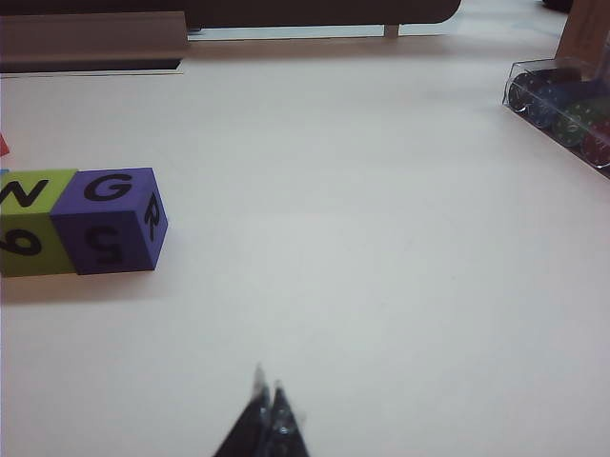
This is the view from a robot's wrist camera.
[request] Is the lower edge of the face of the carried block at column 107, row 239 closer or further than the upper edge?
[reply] Further
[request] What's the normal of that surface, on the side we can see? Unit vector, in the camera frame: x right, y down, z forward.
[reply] (0.04, 0.63, -0.78)
